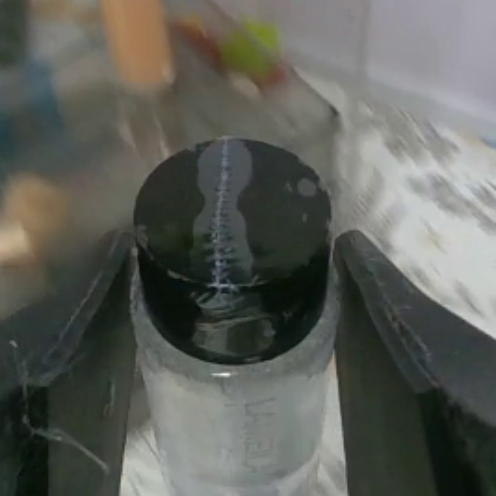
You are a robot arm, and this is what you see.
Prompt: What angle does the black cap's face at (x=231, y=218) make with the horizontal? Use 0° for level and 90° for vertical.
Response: 3°.

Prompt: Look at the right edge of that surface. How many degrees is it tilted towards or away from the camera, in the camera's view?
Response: Towards the camera by 2°.

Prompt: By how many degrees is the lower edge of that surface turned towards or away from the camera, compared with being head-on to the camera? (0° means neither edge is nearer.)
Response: Towards the camera by 36°.

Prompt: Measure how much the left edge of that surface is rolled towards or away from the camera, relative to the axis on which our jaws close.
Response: Away from the camera by 1°.

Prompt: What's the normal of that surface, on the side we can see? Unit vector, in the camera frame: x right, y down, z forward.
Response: x=-0.01, y=-0.56, z=-0.83

